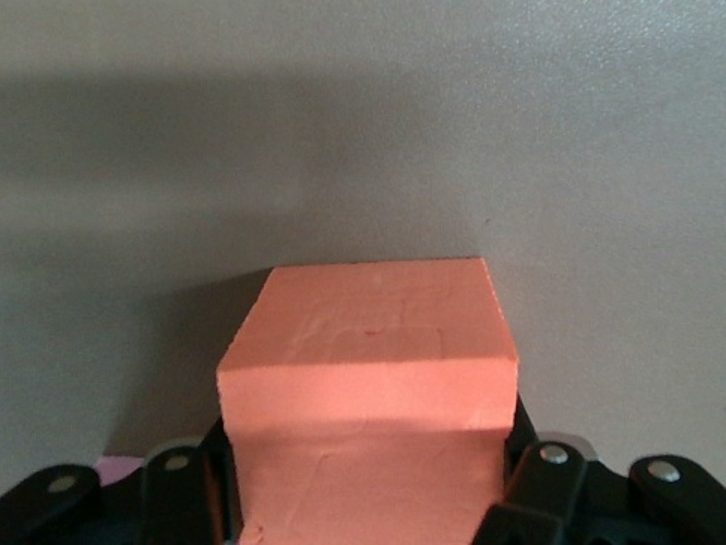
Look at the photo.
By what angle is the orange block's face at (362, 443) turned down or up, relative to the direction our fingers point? 5° down.
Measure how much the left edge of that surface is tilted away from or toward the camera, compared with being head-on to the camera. 3° away.
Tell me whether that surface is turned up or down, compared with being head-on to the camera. Down.
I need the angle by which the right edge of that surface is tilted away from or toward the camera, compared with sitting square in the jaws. 2° away.
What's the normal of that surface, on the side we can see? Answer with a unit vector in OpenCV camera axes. (-0.05, 0.34, -0.94)
